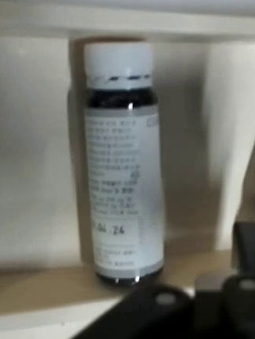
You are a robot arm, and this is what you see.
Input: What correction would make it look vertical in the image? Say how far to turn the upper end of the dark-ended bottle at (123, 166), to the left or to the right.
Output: turn it 3° right
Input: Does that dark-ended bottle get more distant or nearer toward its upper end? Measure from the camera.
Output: nearer
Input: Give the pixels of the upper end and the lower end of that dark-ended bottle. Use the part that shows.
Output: (117, 42) and (129, 286)
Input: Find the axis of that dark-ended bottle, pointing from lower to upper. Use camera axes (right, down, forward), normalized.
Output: x=-0.04, y=-0.98, z=-0.20
